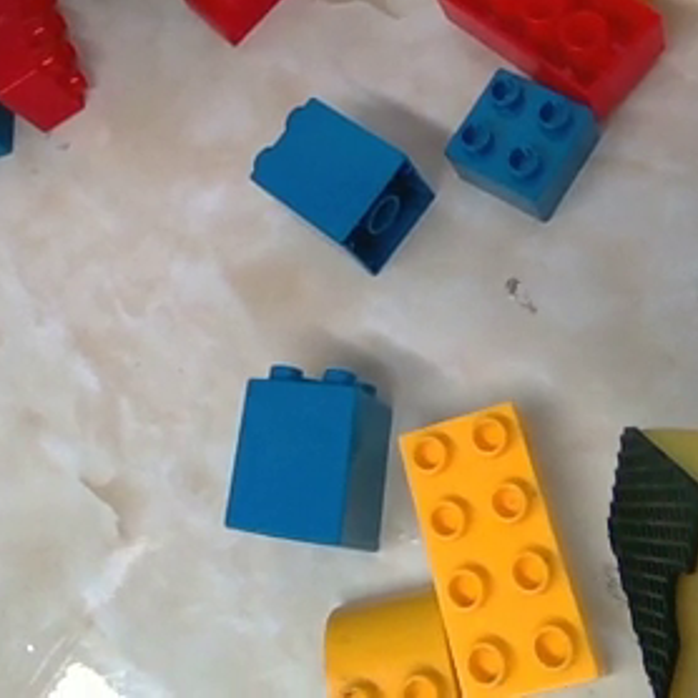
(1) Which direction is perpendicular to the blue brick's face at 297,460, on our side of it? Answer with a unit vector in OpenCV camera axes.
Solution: (-0.33, -0.23, -0.92)
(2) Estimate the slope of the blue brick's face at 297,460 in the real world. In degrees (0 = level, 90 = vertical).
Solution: 0°.
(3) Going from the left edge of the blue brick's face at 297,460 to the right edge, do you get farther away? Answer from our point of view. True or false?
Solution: False.
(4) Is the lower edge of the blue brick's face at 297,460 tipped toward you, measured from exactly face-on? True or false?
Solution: True.
